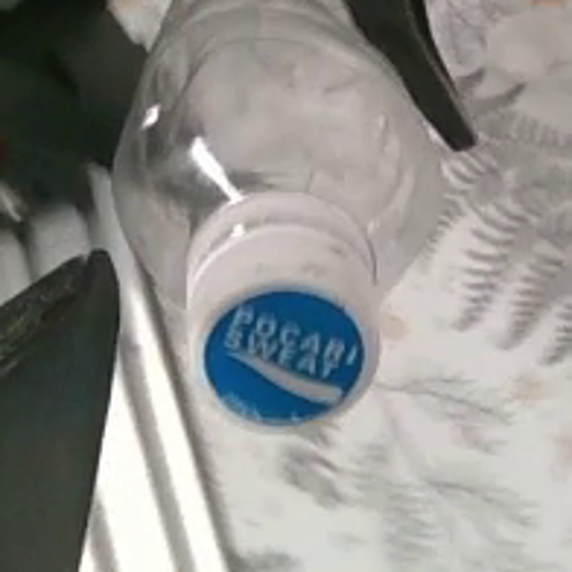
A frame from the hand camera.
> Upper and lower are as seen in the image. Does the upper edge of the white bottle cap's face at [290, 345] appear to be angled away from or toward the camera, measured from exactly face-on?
toward the camera
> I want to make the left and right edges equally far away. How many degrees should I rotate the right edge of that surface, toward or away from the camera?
turn it toward the camera by 5 degrees
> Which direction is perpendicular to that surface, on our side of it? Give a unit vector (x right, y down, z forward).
[0.07, 0.46, -0.89]
